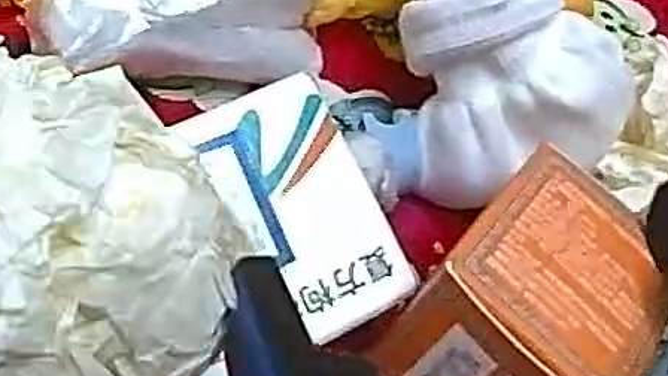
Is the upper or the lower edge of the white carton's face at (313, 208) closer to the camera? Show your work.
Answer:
Normal (right, down, forward): (0.31, -0.29, -0.90)
Result: lower
